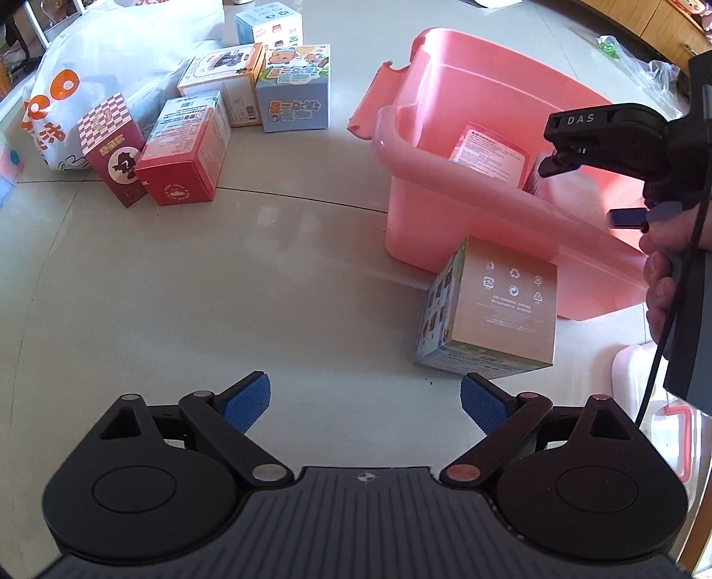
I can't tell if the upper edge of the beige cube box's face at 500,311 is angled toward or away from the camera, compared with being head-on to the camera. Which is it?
Away from the camera.
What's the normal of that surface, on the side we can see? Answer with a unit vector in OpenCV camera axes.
[0.05, -0.32, -0.95]
